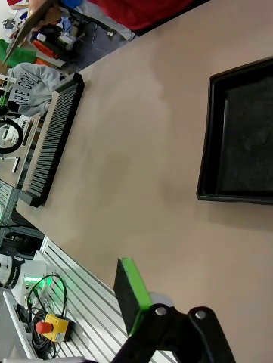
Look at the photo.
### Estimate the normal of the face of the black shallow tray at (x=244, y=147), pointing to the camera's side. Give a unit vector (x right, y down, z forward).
(-0.77, -0.31, -0.55)

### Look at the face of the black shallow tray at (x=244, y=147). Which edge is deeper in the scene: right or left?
left

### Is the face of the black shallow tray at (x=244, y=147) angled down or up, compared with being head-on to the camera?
up

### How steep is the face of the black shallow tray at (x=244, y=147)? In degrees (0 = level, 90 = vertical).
3°

